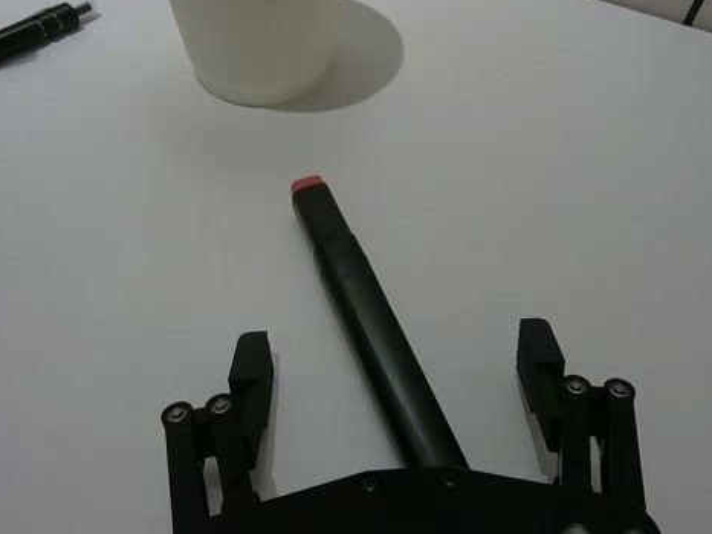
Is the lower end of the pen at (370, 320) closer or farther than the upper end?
closer
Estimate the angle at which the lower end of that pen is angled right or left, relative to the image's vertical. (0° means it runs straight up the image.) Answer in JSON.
{"direction": "right", "degrees": 24}
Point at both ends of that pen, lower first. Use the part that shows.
(443, 480) and (305, 177)
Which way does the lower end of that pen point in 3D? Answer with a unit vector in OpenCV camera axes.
x=0.37, y=0.79, z=-0.48
